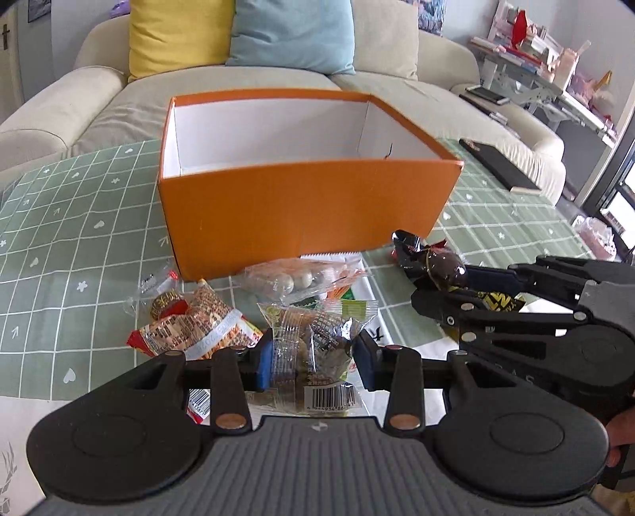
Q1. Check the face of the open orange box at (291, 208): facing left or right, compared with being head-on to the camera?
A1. Right.

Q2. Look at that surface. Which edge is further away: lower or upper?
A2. The lower edge.

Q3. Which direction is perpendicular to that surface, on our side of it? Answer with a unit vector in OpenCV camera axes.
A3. [0.35, 0.73, -0.59]

